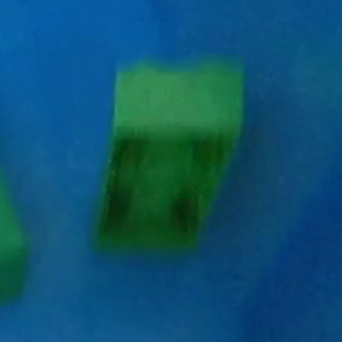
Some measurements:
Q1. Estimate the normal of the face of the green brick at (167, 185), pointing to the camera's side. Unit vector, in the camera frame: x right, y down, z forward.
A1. [0.01, 0.83, -0.56]

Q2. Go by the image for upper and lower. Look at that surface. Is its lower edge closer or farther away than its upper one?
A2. Farther away

